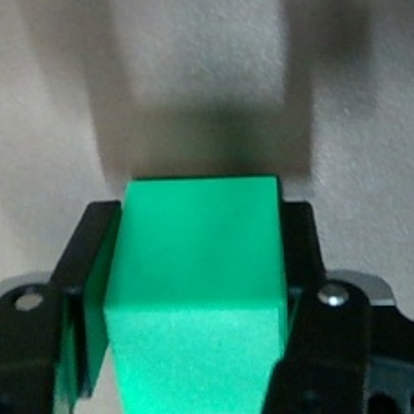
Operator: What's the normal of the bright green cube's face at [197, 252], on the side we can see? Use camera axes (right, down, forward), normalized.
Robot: [-0.07, -0.74, -0.67]
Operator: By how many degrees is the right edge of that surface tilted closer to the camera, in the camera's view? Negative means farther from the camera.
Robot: 6
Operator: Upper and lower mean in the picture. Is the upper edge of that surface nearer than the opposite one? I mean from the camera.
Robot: No
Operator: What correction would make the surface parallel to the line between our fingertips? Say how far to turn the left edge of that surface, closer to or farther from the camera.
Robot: Turn it 2 degrees closer to the camera
